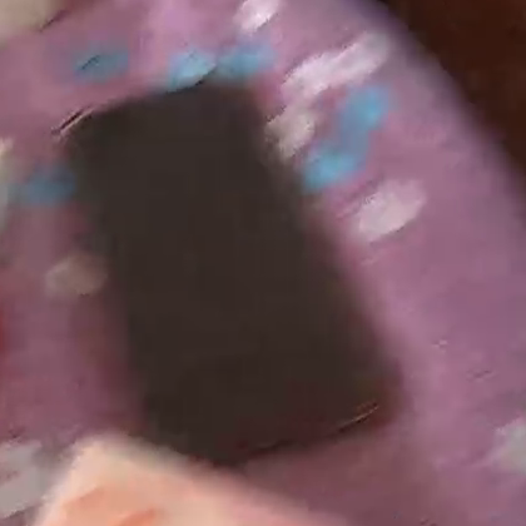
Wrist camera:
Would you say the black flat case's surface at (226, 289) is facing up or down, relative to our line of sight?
up
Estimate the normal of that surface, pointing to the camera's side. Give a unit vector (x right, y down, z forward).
(-0.04, -0.62, -0.78)
